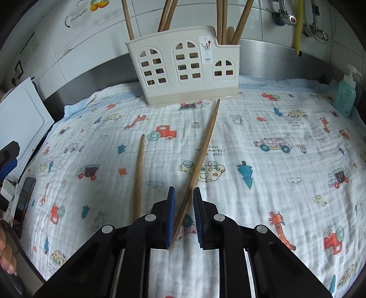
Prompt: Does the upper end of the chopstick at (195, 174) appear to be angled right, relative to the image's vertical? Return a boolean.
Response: true

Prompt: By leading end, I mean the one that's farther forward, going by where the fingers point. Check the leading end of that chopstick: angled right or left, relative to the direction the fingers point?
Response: right

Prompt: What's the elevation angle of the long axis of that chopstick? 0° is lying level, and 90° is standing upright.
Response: 0 degrees

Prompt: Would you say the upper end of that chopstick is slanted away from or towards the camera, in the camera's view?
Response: away

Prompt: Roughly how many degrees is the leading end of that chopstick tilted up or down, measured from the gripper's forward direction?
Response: 39 degrees up

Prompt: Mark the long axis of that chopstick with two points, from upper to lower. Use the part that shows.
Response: (219, 99) and (168, 248)

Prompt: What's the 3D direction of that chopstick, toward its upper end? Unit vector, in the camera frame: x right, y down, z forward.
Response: x=0.33, y=-0.74, z=0.59

